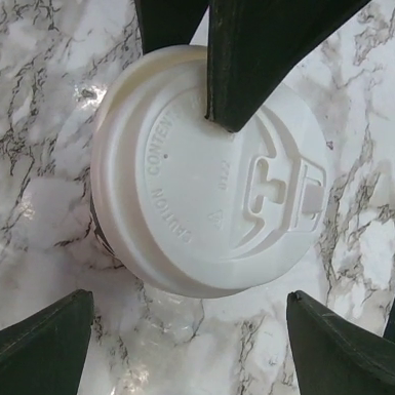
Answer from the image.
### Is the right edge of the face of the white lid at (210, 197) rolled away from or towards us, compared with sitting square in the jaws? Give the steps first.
Normal (right, down, forward): (0.40, -0.11, -0.91)
Line between the fingertips: (1.00, -0.01, -0.02)
Result: Away from us.

